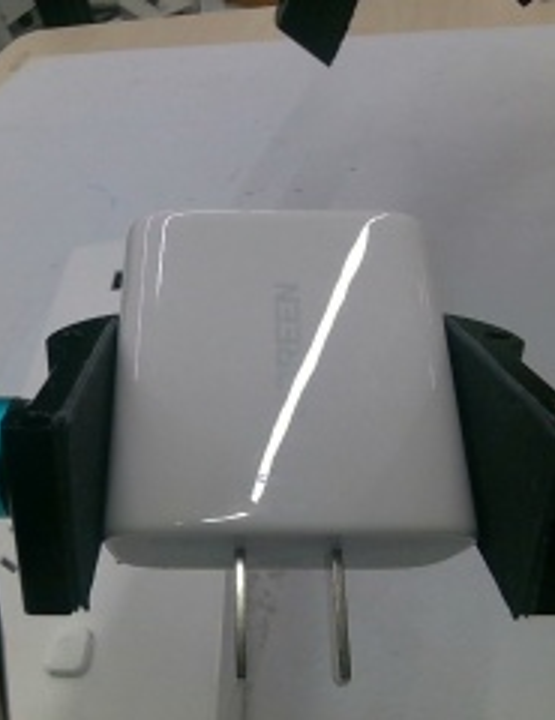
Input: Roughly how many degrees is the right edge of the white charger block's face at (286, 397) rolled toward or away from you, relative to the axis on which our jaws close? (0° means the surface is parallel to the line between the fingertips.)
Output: toward me by 1°
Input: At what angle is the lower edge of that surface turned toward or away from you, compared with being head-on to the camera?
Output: toward me by 23°
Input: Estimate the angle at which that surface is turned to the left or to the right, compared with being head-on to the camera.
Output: to the right by 5°
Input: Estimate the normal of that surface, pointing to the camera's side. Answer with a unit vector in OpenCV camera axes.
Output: x=0.06, y=-0.45, z=-0.89
